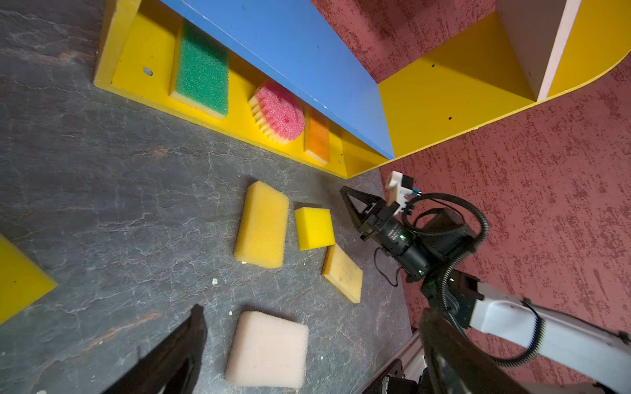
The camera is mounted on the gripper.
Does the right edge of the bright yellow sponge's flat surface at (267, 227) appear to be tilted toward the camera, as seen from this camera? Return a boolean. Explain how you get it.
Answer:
Normal (right, down, forward): [0.75, -0.27, -0.61]
Result: false
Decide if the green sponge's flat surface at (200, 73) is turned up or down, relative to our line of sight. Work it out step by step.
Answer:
Normal (right, down, forward): [0.76, -0.26, -0.59]
Result: up
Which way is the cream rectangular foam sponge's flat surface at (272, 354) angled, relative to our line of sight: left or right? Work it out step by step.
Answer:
Normal (right, down, forward): [0.74, -0.27, -0.62]
Result: right
